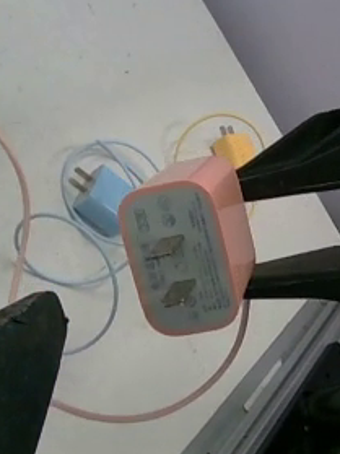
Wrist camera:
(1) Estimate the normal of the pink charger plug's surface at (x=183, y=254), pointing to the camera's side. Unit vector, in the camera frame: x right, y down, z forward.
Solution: [-0.16, 0.26, -0.95]
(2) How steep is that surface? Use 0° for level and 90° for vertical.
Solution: 63°
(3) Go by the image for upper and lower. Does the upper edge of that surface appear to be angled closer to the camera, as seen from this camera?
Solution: yes
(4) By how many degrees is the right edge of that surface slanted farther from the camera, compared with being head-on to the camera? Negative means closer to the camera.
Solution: -8
